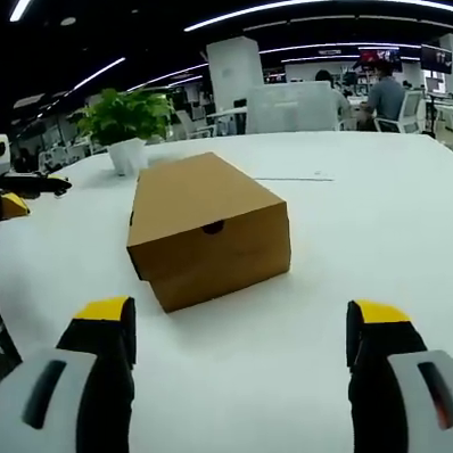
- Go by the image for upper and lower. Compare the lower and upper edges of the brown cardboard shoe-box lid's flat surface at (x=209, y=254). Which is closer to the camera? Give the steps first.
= Normal (right, down, forward): (0.30, 0.43, -0.85)
Result: The upper edge
